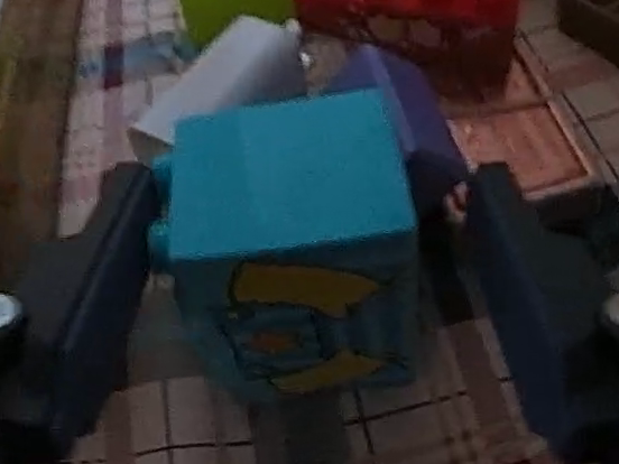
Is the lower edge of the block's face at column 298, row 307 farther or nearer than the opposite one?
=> Farther.
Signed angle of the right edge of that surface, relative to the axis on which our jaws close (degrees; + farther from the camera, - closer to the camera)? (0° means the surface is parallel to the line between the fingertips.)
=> 5
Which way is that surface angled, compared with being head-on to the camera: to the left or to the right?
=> Right.
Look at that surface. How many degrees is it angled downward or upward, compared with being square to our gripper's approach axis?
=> 19 deg down.
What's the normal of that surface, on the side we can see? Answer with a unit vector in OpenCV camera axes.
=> (0.09, 0.80, -0.59)
